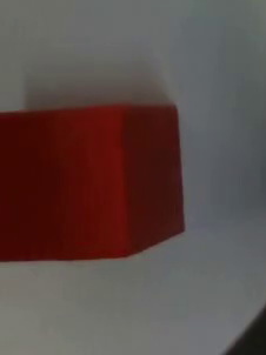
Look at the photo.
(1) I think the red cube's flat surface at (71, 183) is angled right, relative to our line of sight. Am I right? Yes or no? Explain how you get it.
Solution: Normal (right, down, forward): x=-0.40, y=0.07, z=-0.91
Result: No.
